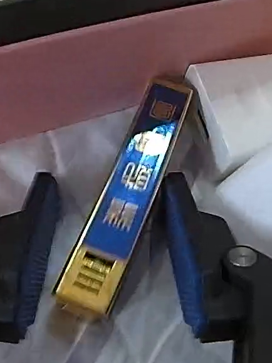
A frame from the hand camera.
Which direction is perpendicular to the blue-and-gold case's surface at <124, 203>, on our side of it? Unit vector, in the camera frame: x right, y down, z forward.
(0.10, -0.32, -0.94)
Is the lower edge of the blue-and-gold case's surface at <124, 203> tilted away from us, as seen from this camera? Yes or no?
no
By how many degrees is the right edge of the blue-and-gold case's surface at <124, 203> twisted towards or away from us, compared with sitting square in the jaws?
1° away
